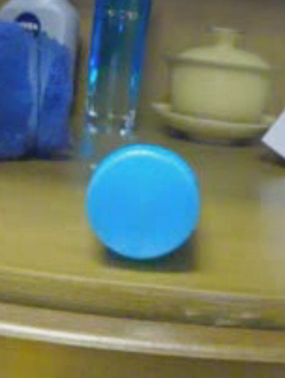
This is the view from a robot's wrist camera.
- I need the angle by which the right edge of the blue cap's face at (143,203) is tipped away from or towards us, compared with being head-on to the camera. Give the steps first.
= Normal (right, down, forward): (-0.09, 0.10, -0.99)
Result: 5 degrees towards us.
